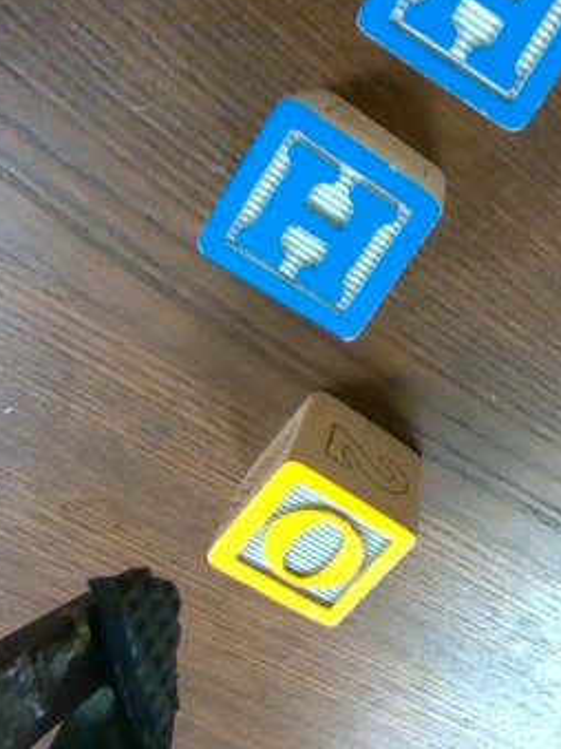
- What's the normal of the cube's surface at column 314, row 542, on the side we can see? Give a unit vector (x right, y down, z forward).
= x=-0.21, y=0.41, z=-0.89
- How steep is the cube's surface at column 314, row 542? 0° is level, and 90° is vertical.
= 1°
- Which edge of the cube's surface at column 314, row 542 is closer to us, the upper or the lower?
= Upper
